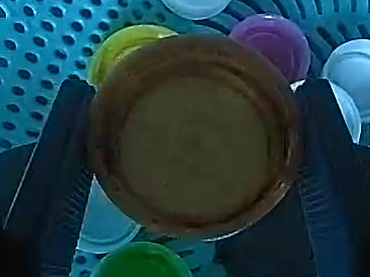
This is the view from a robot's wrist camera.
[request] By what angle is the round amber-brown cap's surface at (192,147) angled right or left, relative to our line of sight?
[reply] Right by 2 deg
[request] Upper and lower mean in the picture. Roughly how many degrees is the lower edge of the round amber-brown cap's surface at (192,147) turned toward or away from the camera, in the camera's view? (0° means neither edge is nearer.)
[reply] Toward the camera by 2 deg
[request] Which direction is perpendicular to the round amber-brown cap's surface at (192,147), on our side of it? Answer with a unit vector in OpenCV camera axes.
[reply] x=0.03, y=-0.06, z=-1.00
